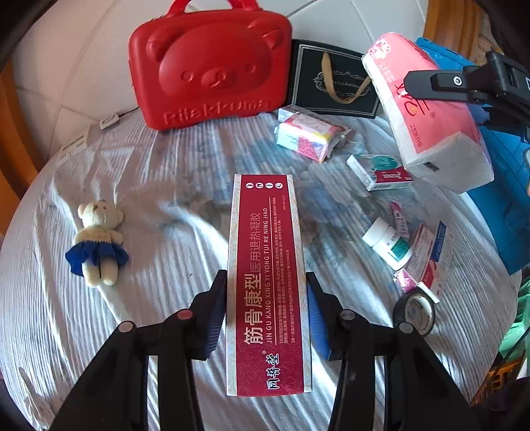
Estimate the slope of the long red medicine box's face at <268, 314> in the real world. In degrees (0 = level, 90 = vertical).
4°
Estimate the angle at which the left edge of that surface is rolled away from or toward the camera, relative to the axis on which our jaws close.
0°
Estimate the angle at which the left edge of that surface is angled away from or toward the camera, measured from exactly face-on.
2° toward
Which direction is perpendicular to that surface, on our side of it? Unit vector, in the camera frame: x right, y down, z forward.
x=0.01, y=-0.58, z=-0.81
